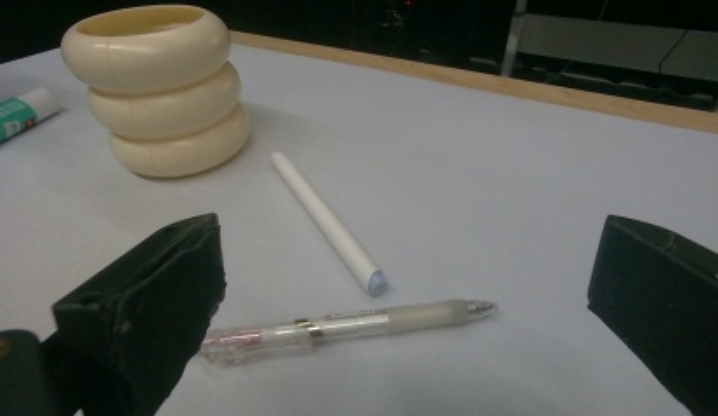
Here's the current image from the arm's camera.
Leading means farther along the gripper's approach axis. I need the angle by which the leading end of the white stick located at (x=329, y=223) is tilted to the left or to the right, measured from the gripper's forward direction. Left by 33 deg
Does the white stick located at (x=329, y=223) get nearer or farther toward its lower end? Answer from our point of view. Nearer
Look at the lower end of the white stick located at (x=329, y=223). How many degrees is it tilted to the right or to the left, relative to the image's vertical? Right by 38 deg
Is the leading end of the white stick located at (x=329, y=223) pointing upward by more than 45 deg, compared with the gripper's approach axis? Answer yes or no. No
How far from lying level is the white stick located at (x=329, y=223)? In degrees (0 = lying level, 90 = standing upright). 0 deg
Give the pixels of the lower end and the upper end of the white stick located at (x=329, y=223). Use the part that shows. (x=383, y=291) and (x=274, y=153)
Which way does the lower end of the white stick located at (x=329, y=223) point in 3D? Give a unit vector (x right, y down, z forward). [0.51, 0.55, -0.66]
